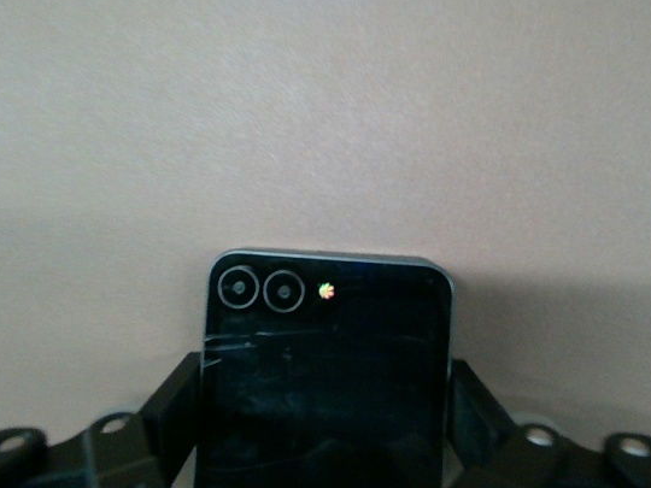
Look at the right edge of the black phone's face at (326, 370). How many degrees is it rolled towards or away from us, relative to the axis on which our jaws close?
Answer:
1 degree towards us
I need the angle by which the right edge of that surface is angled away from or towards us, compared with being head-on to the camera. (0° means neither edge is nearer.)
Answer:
5 degrees towards us
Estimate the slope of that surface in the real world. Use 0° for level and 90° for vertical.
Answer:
3 degrees
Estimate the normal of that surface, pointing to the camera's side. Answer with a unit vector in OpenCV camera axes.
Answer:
(-0.10, 0.04, -0.99)
